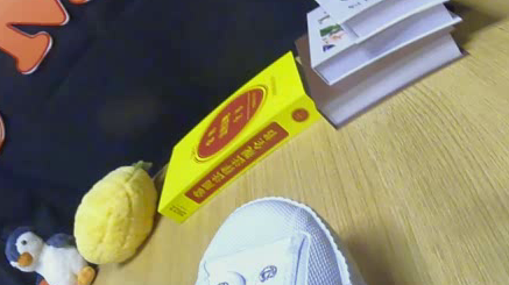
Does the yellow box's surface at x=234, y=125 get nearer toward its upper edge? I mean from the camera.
No
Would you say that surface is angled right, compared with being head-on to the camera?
No
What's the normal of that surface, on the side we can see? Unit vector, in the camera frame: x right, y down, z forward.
[-0.71, -0.59, -0.40]
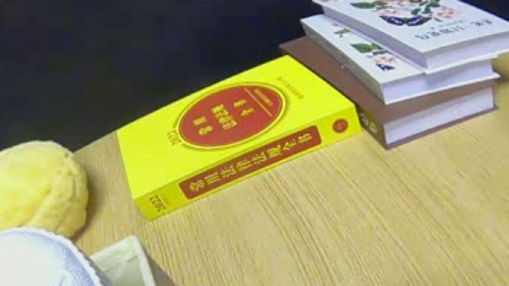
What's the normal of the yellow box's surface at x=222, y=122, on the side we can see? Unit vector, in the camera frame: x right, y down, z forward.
[-0.32, -0.76, -0.56]
